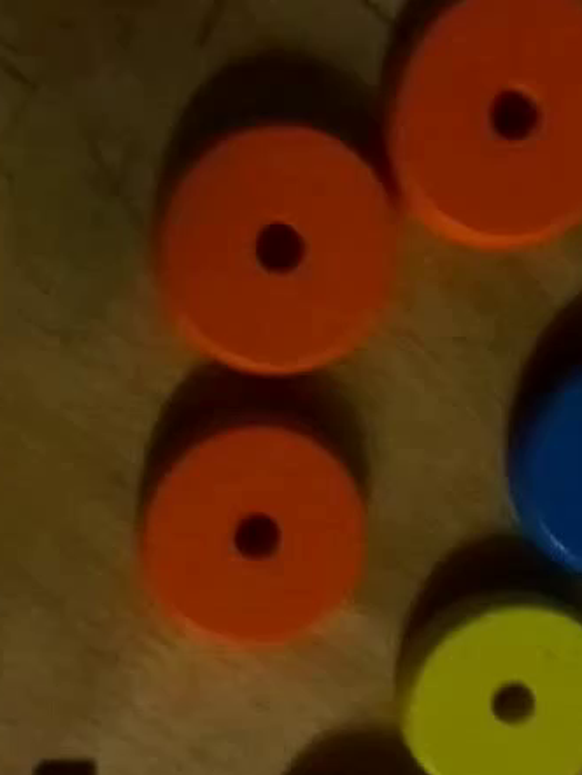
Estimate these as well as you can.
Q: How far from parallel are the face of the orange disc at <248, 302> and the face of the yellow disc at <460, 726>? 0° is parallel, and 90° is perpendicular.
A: 2°.
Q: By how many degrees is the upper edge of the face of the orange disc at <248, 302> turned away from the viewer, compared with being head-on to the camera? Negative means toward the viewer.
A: -3
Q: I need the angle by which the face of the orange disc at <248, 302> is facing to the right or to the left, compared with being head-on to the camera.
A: 7° right.
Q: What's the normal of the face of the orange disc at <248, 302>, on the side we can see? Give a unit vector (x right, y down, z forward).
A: [0.16, 0.11, -0.98]
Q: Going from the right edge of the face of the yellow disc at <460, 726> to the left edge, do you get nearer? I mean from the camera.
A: Yep.
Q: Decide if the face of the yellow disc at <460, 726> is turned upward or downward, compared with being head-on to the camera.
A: Down.
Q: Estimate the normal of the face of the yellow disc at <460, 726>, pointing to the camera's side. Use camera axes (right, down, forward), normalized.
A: [0.13, 0.13, -0.98]
